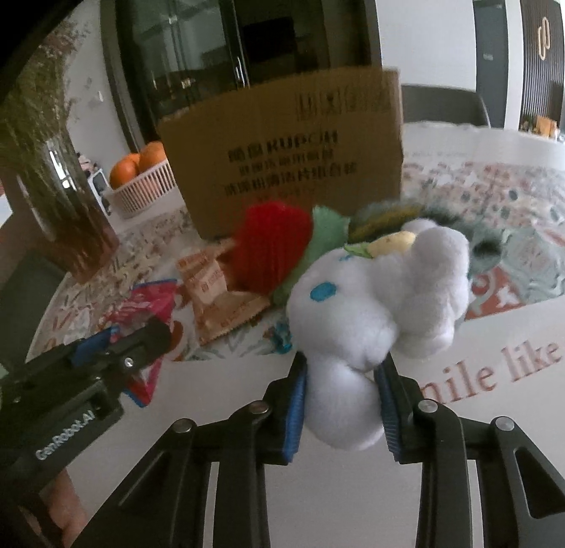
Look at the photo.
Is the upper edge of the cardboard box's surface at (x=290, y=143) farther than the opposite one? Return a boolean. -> false
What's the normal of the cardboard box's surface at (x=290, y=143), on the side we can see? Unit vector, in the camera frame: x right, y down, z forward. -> [-0.07, 0.70, -0.71]
